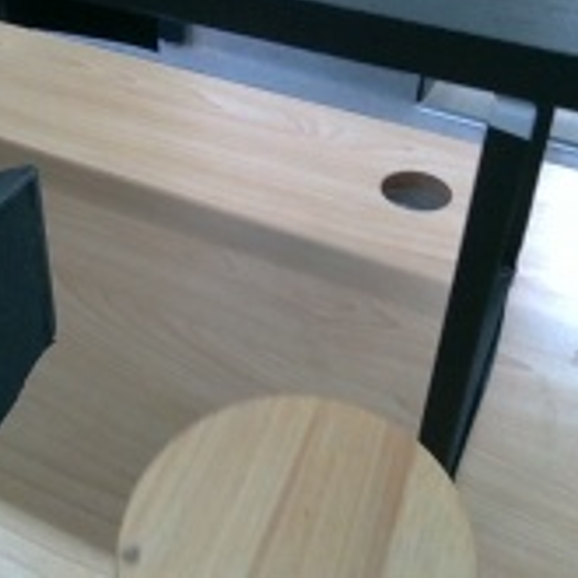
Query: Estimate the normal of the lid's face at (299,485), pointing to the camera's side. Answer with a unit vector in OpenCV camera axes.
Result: x=0.03, y=-0.74, z=-0.67
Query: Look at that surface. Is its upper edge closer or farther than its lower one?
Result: Farther
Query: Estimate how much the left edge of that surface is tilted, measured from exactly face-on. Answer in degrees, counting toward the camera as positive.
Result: 3
